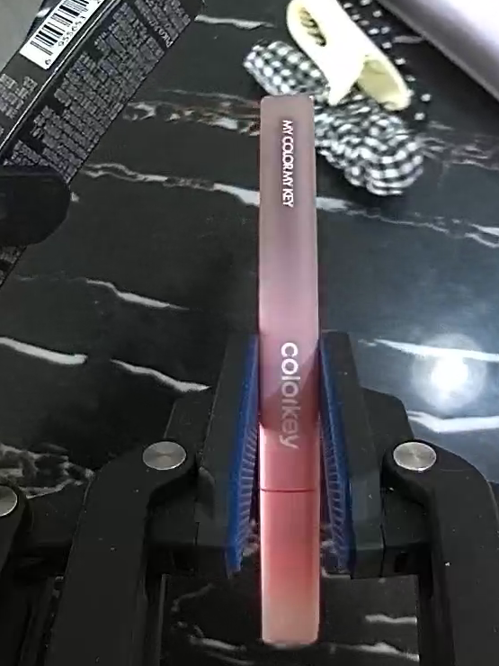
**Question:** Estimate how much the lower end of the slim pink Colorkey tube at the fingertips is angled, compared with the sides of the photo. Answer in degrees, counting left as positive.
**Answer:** 0

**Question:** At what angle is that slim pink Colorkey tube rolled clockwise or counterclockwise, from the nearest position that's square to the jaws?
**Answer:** 0°

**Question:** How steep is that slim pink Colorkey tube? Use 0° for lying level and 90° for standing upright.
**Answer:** 5°

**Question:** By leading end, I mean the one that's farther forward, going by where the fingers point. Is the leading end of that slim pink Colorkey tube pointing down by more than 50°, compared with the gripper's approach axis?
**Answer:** no

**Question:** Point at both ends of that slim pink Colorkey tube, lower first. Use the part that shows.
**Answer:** (290, 644) and (287, 95)

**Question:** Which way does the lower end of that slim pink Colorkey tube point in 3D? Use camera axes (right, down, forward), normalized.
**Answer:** (-0.01, 1.00, -0.04)

